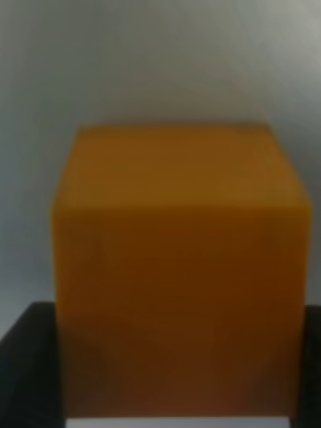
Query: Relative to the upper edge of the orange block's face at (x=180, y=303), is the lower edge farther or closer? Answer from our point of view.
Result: farther
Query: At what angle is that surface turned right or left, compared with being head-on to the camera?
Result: 4 deg right
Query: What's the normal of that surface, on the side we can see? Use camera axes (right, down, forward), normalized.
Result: (0.04, 0.34, -0.94)
